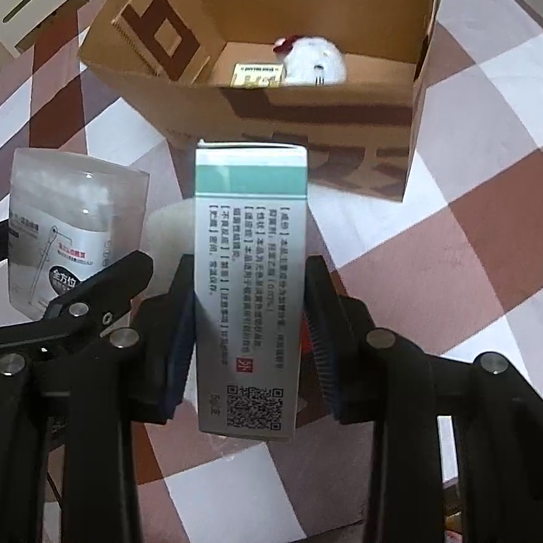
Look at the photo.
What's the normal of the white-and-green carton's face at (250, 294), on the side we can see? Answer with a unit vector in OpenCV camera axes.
[-0.05, 0.23, -0.97]
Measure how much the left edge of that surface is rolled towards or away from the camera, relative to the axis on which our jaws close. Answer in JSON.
{"direction": "away", "degrees": 6}
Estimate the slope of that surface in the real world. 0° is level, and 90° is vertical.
25°
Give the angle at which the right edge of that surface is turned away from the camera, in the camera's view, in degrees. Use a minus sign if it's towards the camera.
-6
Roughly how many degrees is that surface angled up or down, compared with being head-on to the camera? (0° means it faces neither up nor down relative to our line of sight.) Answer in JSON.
{"direction": "down", "degrees": 17}
